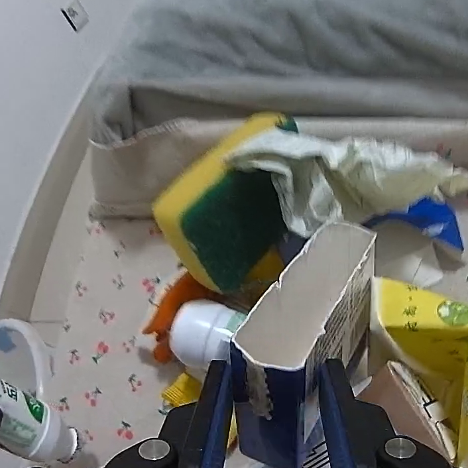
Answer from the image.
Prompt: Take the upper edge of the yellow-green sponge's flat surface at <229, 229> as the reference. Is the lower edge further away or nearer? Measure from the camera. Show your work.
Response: Normal (right, down, forward): x=0.52, y=0.37, z=-0.77
Result: Further away.

